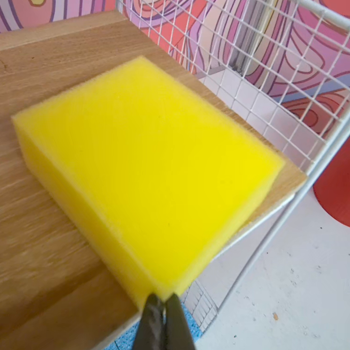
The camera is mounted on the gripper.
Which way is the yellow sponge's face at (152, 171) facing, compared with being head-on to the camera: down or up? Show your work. Normal (right, down, forward): (0.14, -0.60, -0.79)
Result: up
